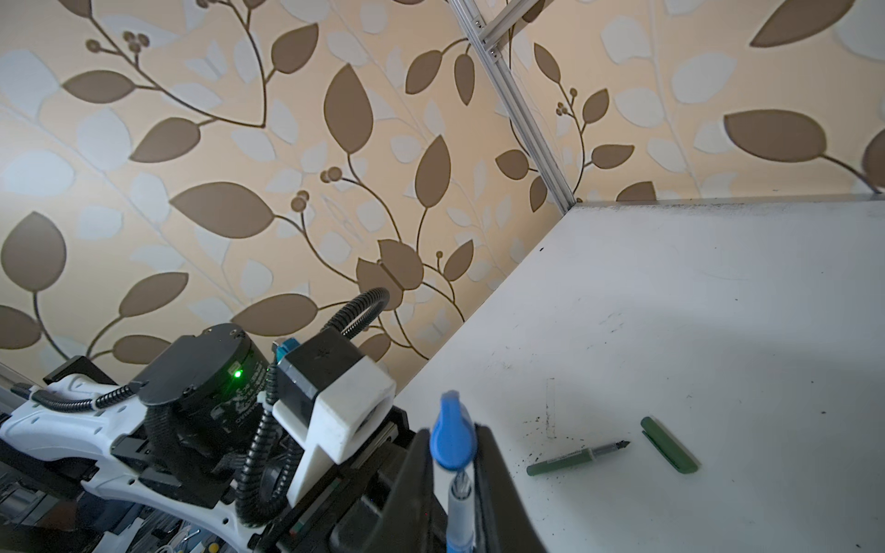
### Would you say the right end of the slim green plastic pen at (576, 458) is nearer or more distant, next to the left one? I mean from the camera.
Nearer.

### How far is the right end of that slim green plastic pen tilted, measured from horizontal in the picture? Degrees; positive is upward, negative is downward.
16

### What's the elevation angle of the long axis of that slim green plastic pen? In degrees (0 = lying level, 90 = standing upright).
1°.

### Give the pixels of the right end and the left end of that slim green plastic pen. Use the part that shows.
(629, 442) and (526, 472)

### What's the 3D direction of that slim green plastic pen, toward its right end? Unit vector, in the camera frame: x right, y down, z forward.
x=0.79, y=-0.46, z=-0.40

